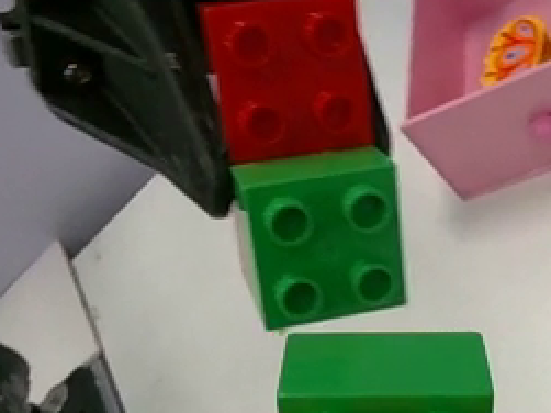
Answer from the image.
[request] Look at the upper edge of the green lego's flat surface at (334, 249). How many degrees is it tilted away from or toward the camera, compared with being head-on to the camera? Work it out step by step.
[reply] Normal (right, down, forward): (0.10, 0.19, -0.98)
Result: toward the camera by 14 degrees
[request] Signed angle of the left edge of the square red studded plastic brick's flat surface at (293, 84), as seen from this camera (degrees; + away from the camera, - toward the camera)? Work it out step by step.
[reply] Normal (right, down, forward): (0.11, 0.18, -0.98)
Result: -8
